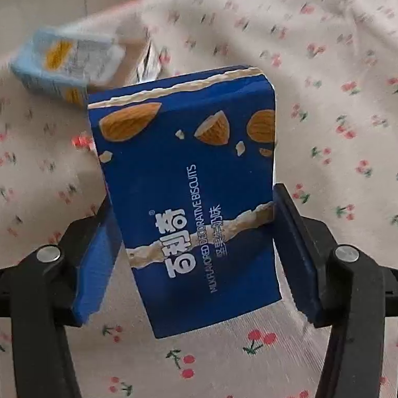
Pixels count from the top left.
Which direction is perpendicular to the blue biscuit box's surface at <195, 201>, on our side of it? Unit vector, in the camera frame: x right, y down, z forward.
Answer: (0.26, 0.40, -0.88)
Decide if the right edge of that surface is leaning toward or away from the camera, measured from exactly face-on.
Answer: away from the camera
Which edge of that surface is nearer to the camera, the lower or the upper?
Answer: the upper edge
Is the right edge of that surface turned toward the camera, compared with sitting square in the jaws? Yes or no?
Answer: no
